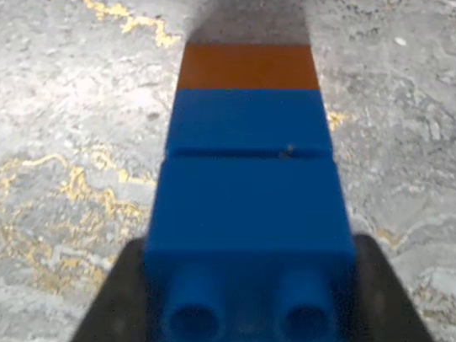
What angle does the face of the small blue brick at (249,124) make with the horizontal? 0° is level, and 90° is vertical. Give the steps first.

Normal (right, down, forward): x=0.00, y=-0.79, z=-0.62
Up: x=-0.02, y=0.60, z=-0.80
Result: 89 degrees

